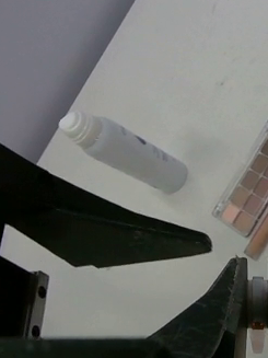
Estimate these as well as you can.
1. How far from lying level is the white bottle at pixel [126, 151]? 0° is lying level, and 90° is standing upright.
88°
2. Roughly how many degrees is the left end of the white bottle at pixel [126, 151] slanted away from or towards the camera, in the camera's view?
35° towards the camera
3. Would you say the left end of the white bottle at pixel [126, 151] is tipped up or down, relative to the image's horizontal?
up
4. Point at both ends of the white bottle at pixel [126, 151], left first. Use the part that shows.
[61, 117] and [185, 182]
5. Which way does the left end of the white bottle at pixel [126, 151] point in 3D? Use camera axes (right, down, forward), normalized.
[-0.72, -0.35, -0.60]
